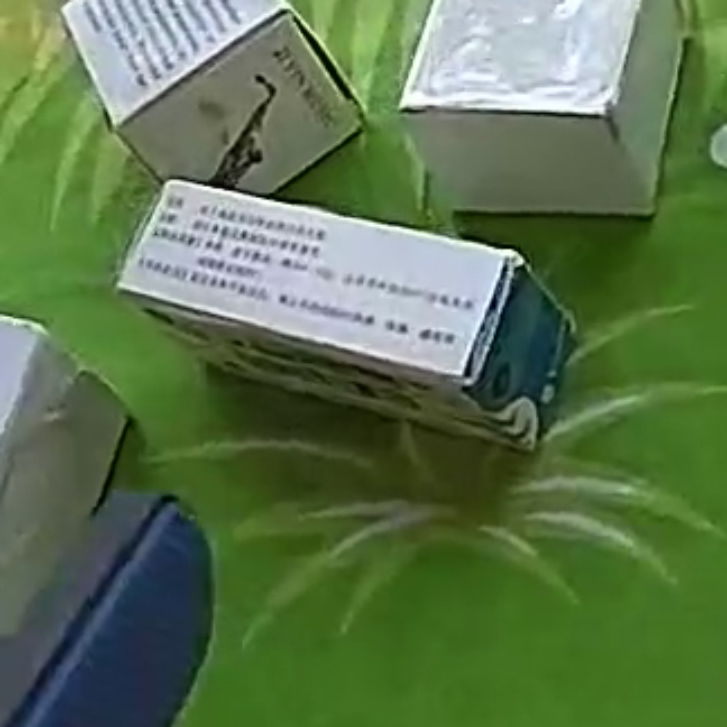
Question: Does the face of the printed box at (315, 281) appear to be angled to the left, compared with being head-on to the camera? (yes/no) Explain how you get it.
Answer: Normal (right, down, forward): (-0.38, -0.39, -0.83)
Result: Yes

